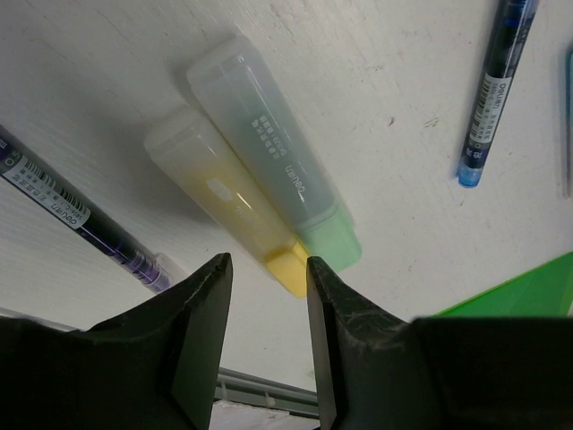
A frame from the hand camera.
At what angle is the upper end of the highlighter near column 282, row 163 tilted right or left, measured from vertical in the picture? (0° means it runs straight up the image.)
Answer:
left by 32°
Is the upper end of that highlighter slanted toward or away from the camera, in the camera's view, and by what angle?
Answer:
toward by 34°
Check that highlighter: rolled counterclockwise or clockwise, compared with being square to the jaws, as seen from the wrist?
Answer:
counterclockwise
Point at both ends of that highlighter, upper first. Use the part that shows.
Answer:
column 212, row 50 and column 346, row 267
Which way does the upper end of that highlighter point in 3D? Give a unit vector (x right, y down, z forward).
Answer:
(-0.45, -0.66, -0.60)
